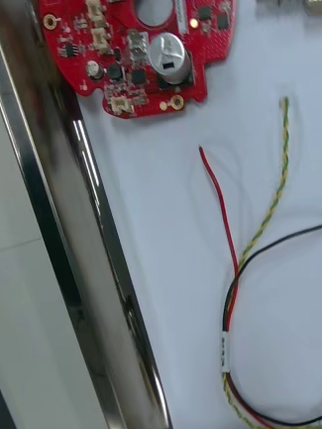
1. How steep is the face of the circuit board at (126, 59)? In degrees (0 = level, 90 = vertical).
9 degrees.
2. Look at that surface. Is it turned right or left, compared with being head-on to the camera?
Left.
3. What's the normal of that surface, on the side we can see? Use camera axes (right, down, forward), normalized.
x=-0.23, y=0.03, z=-0.97
